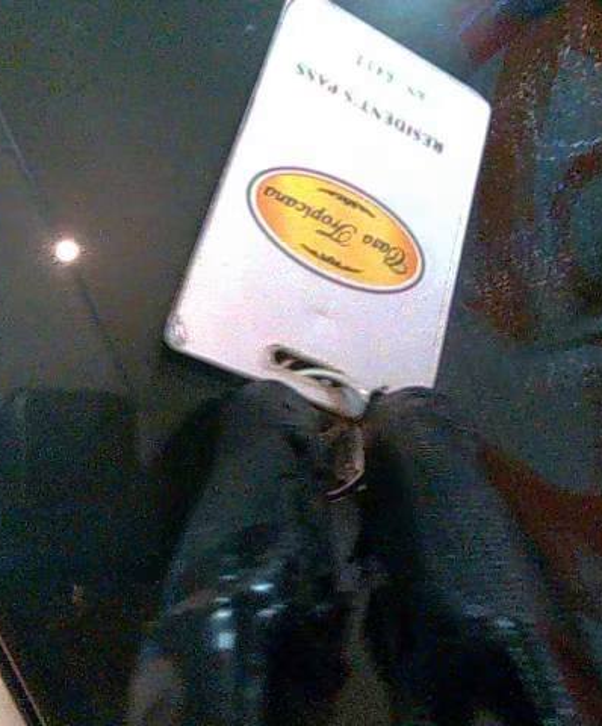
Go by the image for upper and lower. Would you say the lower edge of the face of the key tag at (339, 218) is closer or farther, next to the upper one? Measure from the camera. closer
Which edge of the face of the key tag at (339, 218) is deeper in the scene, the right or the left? right
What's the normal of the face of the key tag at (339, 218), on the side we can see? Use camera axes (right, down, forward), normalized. x=0.39, y=-0.24, z=-0.89
